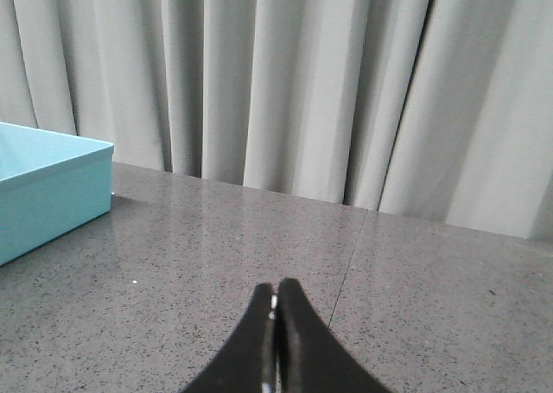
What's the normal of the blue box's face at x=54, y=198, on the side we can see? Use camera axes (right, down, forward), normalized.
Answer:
[0.93, 0.26, -0.27]
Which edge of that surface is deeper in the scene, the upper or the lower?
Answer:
the lower edge
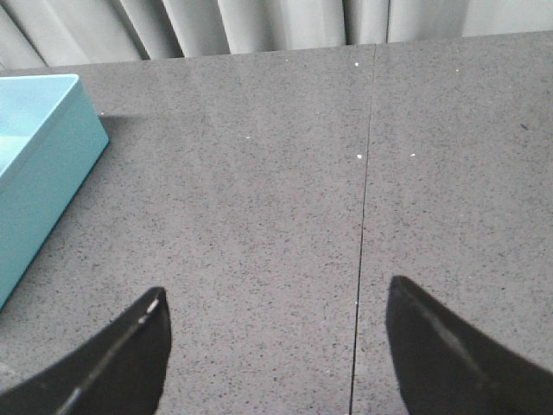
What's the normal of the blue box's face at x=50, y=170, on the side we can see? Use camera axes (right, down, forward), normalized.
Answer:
[0.97, 0.11, -0.21]
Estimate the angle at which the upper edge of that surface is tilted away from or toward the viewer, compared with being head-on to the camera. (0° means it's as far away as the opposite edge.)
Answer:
7 degrees toward the viewer
